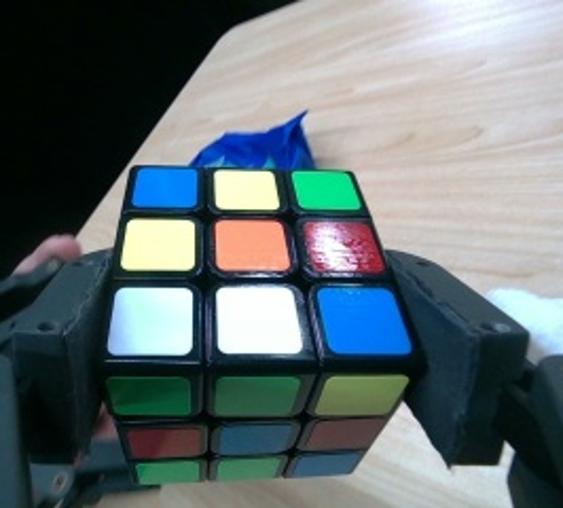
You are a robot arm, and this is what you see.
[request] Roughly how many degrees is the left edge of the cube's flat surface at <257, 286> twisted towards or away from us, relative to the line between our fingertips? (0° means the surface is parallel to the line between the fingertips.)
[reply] 2° towards.
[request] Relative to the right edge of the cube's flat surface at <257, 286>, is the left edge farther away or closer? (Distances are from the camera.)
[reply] Closer.
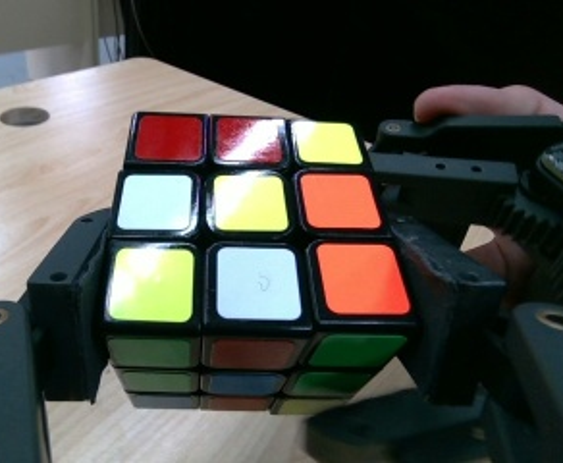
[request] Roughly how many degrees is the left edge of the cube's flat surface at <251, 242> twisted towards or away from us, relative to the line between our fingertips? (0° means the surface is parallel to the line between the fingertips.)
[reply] 1° towards.
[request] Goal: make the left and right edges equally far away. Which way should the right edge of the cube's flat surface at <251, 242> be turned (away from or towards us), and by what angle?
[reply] Turn it 8° towards us.
